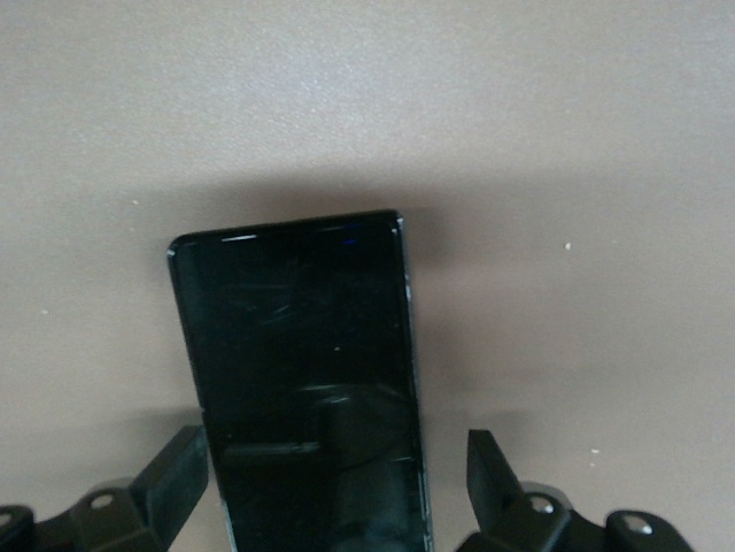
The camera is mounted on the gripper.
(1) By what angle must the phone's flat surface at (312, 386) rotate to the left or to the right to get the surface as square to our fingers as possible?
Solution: Turn it left by 2°
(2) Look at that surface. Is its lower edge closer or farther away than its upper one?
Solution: Farther away
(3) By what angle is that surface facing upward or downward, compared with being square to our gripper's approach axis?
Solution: Down by 7°
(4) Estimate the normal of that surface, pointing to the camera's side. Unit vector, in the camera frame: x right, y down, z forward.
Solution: x=0.03, y=0.23, z=-0.97
